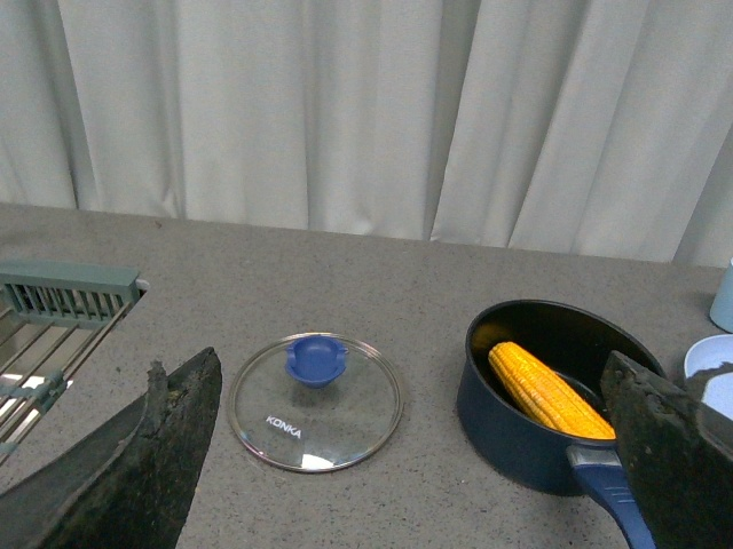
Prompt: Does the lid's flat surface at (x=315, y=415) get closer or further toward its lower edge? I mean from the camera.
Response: closer

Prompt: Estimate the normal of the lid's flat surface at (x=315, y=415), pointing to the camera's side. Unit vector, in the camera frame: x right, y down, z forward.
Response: (0.06, -0.84, -0.54)

